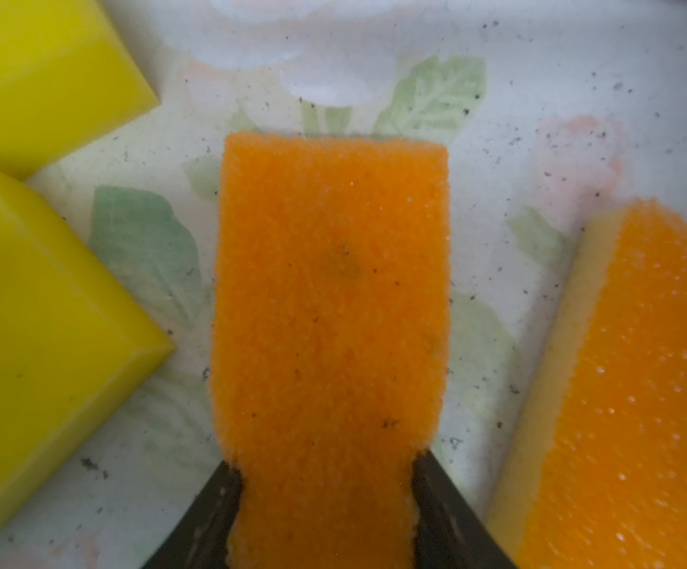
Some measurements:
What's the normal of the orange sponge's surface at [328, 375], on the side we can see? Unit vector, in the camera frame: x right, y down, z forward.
(0.12, -0.11, -0.99)
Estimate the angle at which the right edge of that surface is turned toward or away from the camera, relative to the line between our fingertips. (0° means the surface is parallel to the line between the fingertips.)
4° away
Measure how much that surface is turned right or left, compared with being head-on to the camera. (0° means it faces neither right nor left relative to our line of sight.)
4° right
